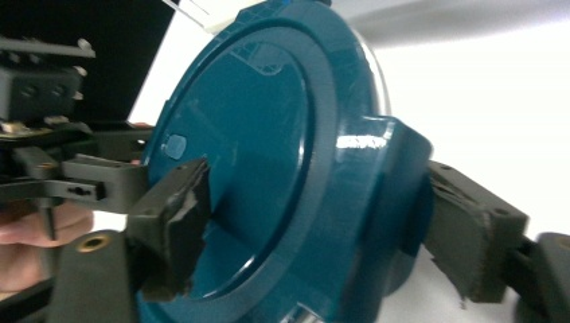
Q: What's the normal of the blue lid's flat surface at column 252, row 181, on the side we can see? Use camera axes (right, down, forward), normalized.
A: [-0.65, -0.30, -0.69]
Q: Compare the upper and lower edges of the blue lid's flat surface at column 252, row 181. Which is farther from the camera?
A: The upper edge
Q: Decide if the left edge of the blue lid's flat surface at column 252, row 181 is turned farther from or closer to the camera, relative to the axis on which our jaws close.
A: Farther from the camera
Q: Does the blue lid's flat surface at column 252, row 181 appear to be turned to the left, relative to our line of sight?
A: Yes
